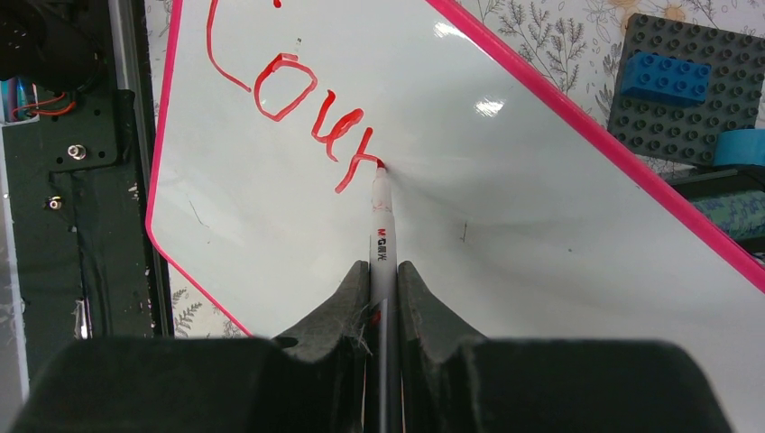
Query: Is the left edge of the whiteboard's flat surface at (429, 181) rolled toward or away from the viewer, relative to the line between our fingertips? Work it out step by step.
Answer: Normal (right, down, forward): x=-0.47, y=0.49, z=-0.73
Line between the fingertips: x=1.00, y=-0.01, z=-0.02
Result: away from the viewer
